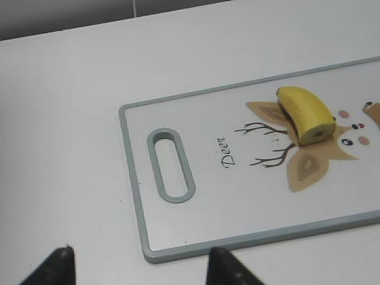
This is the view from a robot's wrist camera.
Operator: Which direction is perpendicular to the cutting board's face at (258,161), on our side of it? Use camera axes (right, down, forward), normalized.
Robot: [0.01, -0.68, -0.73]
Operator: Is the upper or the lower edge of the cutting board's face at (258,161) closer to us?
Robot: Lower.
